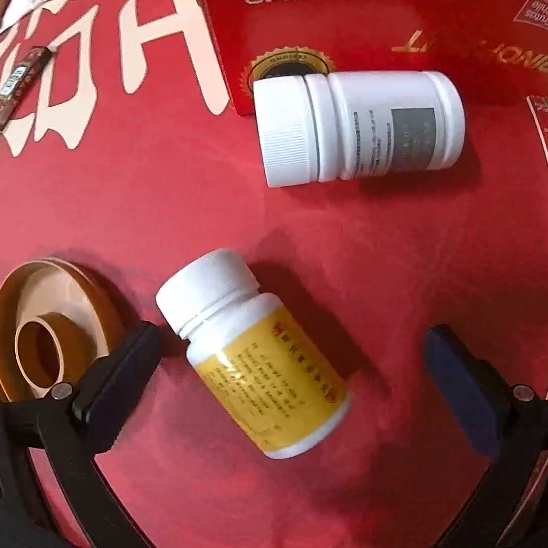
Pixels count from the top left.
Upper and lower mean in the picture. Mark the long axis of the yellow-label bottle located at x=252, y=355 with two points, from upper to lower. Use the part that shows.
x=191, y=262 and x=320, y=442
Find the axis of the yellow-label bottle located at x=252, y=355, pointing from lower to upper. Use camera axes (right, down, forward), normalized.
[-0.56, -0.82, 0.09]
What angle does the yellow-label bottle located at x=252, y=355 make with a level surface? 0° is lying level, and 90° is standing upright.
0 degrees
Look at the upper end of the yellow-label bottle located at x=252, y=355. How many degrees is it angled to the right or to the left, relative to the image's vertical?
35 degrees to the left
